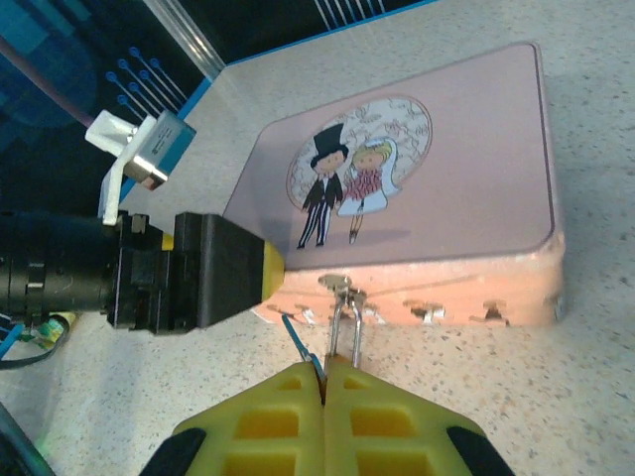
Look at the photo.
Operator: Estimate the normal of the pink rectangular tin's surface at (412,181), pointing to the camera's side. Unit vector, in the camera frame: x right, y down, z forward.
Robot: x=-0.49, y=-0.55, z=-0.67
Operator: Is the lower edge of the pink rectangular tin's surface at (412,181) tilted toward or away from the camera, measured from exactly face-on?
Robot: toward
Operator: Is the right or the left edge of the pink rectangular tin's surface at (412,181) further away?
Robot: left
